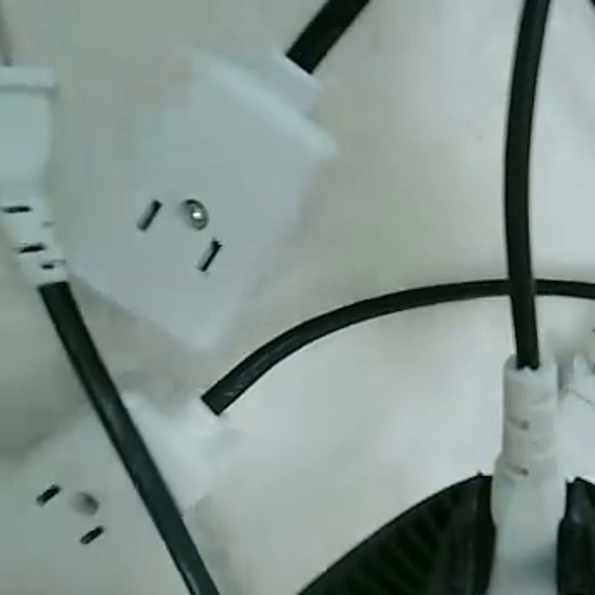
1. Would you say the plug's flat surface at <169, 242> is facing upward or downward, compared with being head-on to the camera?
Downward
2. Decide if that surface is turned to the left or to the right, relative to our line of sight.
To the left
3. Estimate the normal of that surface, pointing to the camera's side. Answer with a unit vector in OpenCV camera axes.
x=-0.27, y=0.22, z=-0.94
